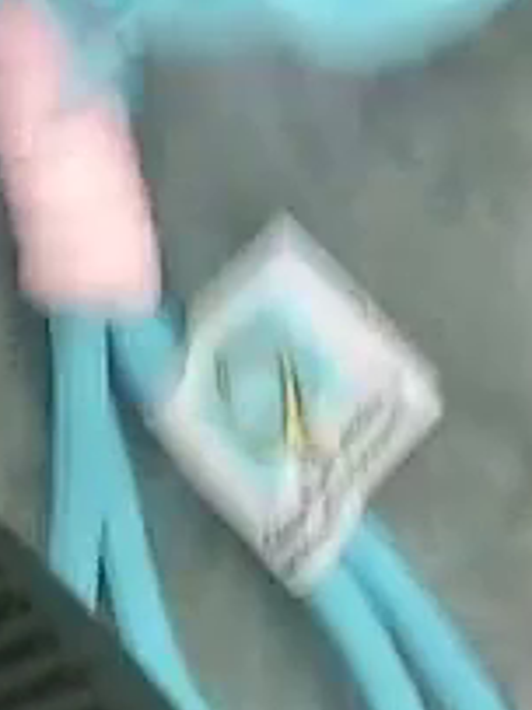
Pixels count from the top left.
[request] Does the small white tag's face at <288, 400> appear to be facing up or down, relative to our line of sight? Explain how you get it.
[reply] Normal (right, down, forward): [0.38, 0.37, -0.85]
Result: down
